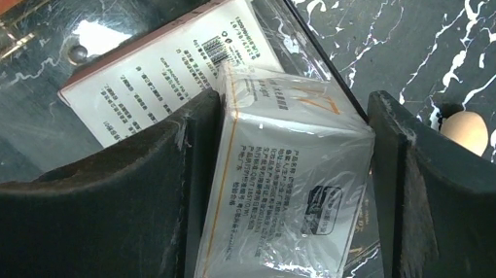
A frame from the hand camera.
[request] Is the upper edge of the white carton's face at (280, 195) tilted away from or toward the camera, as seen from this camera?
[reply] Toward the camera.
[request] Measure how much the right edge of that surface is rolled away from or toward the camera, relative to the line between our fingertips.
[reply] Away from the camera by 11°.
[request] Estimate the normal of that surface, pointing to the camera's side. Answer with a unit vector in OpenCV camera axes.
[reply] [0.06, 0.40, -0.91]
